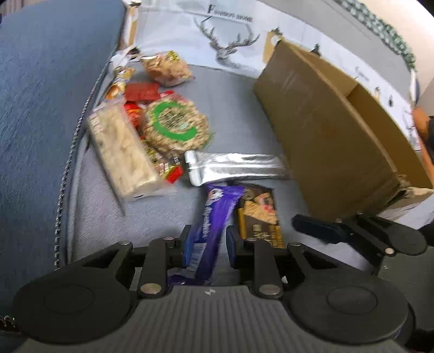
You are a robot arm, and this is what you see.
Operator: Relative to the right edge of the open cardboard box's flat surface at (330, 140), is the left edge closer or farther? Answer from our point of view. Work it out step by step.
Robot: Normal (right, down, forward): [-0.96, -0.04, -0.29]
Result: Farther.
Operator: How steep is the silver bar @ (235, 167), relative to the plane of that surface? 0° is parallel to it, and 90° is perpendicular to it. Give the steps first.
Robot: Ends: left (185, 169); right (286, 165)
Axis, right to left (right, down, forward): [-0.89, 0.06, -0.46]
Other normal: [-0.96, -0.04, -0.29]
Result: 78°.
